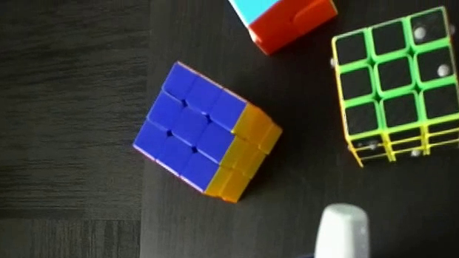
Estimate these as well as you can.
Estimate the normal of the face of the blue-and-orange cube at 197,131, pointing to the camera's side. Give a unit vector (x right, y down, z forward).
x=-0.35, y=-0.24, z=-0.91
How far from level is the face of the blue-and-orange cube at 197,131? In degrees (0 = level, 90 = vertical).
5 deg
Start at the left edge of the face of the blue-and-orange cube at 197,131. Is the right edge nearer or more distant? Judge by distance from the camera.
nearer
